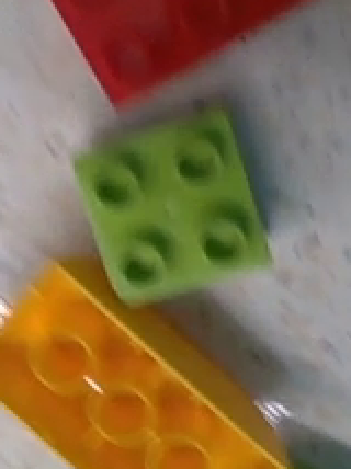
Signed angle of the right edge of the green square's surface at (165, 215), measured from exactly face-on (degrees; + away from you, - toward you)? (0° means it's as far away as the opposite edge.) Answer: -6
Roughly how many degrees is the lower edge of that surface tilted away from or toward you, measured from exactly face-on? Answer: 9 degrees away.
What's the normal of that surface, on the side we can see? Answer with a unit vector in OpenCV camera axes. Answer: [-0.09, 0.18, -0.98]
